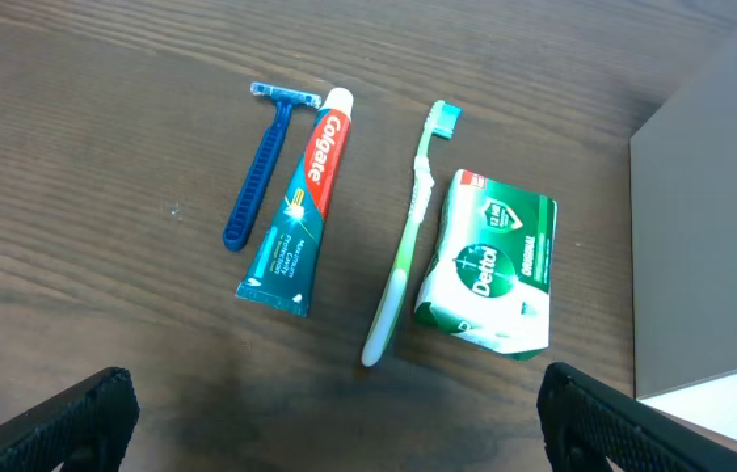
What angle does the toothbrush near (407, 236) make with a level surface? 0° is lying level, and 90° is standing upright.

0 degrees

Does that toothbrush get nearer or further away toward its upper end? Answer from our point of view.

further away

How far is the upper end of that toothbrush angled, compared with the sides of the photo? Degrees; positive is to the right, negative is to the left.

13

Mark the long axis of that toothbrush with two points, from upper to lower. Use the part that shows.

(438, 100) and (377, 369)

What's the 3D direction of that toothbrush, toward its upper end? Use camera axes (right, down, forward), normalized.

x=0.23, y=-0.80, z=0.55

